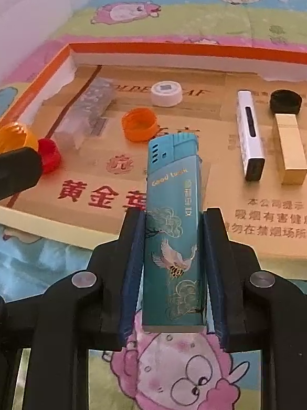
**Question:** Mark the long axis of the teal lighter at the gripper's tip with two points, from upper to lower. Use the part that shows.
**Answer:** column 173, row 132 and column 174, row 332

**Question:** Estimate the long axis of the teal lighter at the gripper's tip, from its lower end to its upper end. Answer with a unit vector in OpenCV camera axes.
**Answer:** (0.03, -0.92, 0.40)

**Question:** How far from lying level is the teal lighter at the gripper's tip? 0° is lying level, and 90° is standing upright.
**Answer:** 11 degrees

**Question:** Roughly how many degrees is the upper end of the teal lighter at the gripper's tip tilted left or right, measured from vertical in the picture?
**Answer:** 0 degrees

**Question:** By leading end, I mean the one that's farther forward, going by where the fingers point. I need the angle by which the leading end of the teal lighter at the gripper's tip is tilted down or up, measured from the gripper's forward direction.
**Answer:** 39 degrees up

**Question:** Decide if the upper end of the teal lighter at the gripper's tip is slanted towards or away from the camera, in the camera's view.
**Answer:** away

